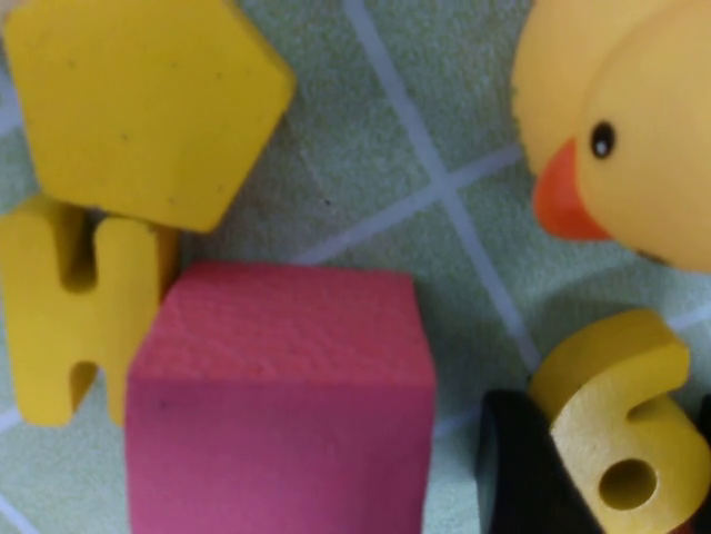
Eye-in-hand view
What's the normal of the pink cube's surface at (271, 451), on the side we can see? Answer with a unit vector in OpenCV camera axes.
x=0.04, y=0.30, z=-0.95
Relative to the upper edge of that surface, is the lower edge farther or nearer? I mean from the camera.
Farther
